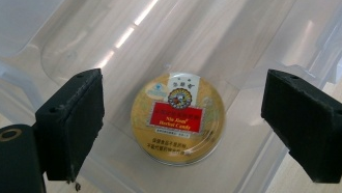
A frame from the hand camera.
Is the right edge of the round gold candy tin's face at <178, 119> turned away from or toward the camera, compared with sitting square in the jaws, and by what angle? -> Toward by 2 degrees.
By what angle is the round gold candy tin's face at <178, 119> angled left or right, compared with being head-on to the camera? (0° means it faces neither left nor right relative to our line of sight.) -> Right by 2 degrees.
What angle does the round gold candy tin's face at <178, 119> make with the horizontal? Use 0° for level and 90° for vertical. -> 6 degrees.
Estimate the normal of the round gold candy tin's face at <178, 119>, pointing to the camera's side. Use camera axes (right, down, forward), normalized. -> (0.00, -0.14, -0.99)
